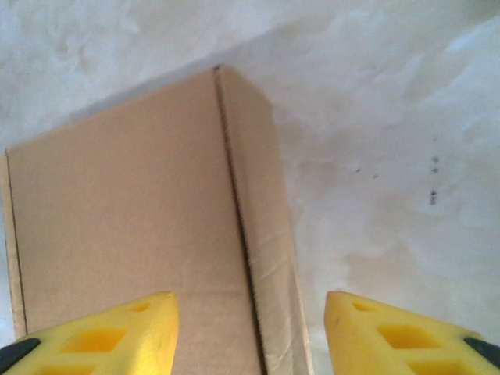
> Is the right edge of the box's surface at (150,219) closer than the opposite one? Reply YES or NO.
YES
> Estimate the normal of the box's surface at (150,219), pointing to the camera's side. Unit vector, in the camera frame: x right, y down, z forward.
x=-0.41, y=0.01, z=-0.91
